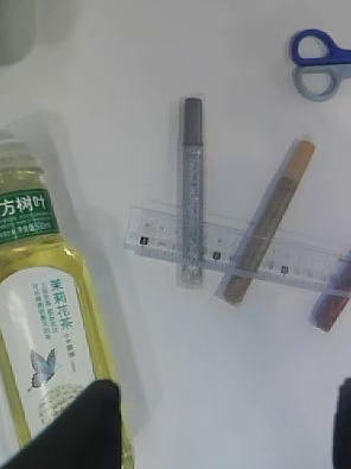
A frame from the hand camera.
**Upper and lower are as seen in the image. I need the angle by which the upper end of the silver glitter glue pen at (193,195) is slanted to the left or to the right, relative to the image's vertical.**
0 deg

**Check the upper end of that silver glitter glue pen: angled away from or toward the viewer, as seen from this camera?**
away

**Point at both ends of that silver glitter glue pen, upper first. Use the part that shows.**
(193,99) and (192,286)

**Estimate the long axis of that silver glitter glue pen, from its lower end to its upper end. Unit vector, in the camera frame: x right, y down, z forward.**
x=0.01, y=-0.99, z=0.11

